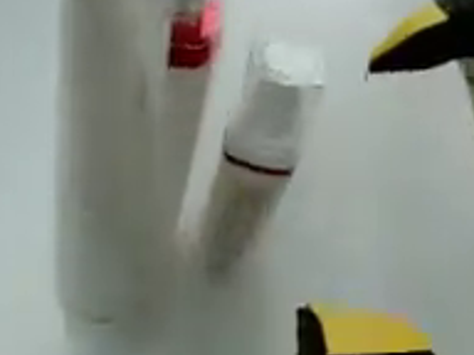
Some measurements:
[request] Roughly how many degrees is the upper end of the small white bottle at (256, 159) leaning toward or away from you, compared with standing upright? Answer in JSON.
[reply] {"direction": "away", "degrees": 5}
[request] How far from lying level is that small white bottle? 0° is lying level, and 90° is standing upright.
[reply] 85 deg
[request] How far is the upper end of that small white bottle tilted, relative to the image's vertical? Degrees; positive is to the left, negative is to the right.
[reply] -19
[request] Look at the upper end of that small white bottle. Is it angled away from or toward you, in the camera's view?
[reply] Toward
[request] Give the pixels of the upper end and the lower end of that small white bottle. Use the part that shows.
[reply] (293, 43) and (212, 273)
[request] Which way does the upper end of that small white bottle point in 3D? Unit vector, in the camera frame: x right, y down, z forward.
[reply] [0.24, -0.72, -0.65]
